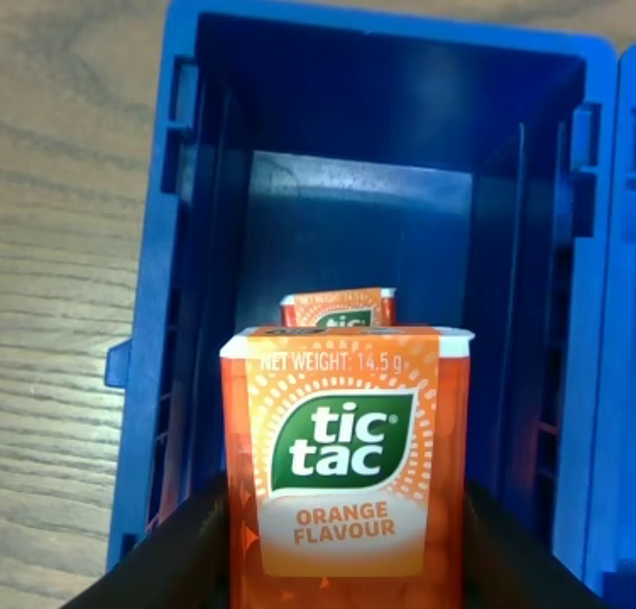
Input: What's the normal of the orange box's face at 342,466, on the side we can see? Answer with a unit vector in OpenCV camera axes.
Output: x=0.02, y=0.02, z=-1.00
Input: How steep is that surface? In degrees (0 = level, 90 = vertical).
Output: 6°.
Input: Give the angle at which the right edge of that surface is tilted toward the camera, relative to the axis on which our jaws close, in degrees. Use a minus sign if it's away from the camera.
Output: -7
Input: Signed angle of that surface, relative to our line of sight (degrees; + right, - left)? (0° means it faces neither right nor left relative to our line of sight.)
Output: 4
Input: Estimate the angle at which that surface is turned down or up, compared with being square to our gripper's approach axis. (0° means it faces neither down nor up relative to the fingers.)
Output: 25° up.
